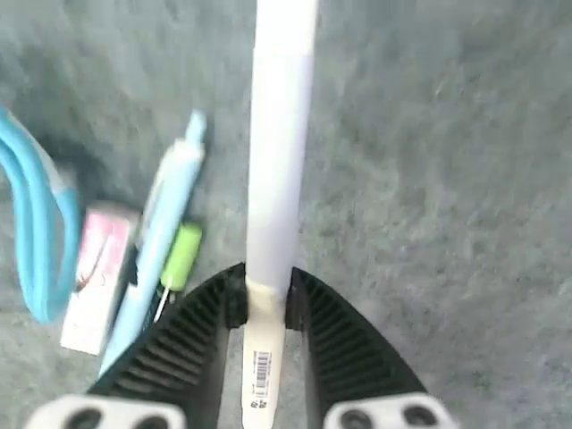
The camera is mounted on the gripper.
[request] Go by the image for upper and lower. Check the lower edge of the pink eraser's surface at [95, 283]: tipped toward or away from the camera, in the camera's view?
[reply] away from the camera
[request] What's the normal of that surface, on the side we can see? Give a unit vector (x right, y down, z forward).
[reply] x=-0.01, y=0.28, z=-0.96
